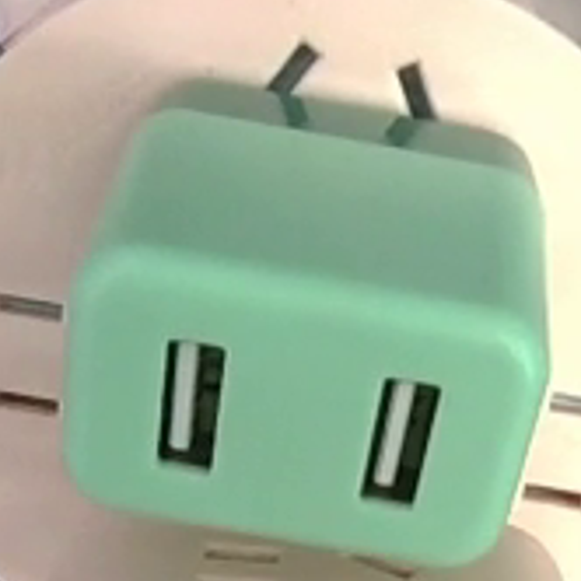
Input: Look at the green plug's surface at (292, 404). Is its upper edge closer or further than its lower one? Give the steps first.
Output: Normal (right, down, forward): (-0.08, 0.40, -0.91)
Result: Closer
